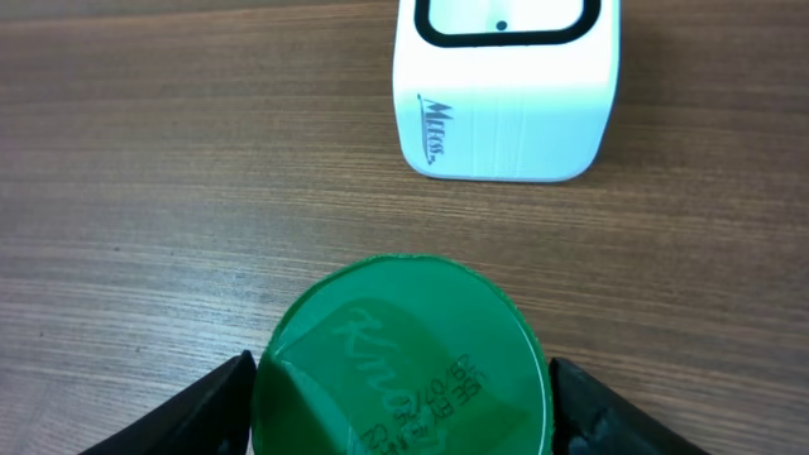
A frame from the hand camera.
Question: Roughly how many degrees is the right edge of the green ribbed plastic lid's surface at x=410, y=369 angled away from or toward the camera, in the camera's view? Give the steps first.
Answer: Normal (right, down, forward): [-0.09, -0.34, -0.93]
Result: Toward by 5°

